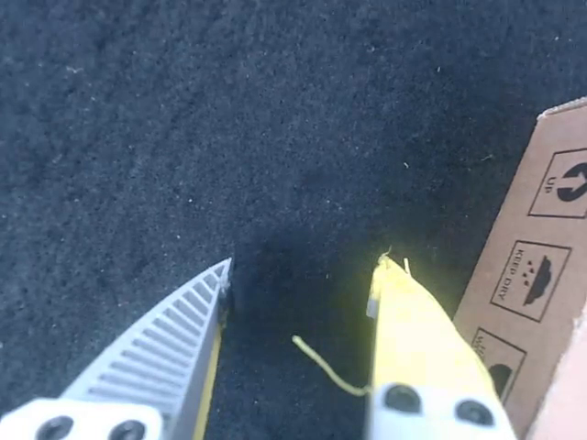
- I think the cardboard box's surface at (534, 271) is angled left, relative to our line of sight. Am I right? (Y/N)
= Y
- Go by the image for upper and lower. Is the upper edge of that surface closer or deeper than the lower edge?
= Deeper
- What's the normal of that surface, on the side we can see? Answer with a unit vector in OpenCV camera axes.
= [-0.91, -0.38, -0.15]
